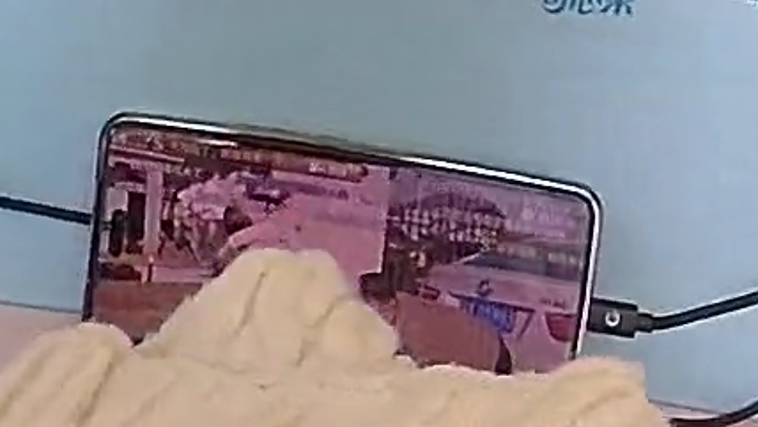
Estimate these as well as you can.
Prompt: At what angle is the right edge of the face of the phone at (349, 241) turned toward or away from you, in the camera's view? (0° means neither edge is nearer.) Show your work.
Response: Normal (right, down, forward): [0.00, 0.01, -1.00]
Result: 1 deg toward me

